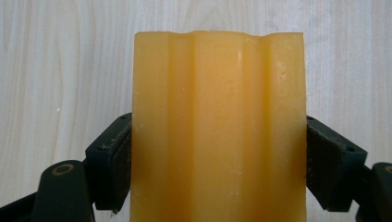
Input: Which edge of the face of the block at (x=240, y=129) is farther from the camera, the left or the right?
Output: The right edge
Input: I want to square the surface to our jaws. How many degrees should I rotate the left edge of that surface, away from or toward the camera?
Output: Turn it away from the camera by 4°
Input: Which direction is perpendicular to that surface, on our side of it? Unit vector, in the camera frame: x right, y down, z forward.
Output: x=0.07, y=-0.03, z=-1.00
